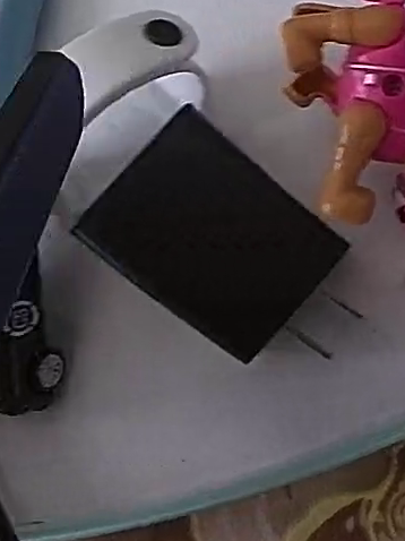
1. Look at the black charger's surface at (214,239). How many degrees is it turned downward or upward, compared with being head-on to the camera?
4 degrees downward.
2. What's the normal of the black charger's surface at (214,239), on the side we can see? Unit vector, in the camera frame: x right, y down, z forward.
x=-0.04, y=0.11, z=-0.99
